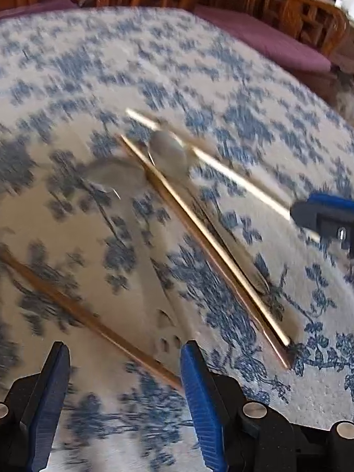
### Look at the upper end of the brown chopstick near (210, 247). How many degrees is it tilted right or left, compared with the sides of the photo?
Left by 37 degrees

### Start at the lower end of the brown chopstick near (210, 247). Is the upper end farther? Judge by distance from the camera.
Yes

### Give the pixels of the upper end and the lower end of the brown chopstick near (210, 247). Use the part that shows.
(118, 134) and (292, 367)

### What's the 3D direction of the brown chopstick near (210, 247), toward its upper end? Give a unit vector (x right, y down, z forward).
[-0.54, -0.74, 0.42]

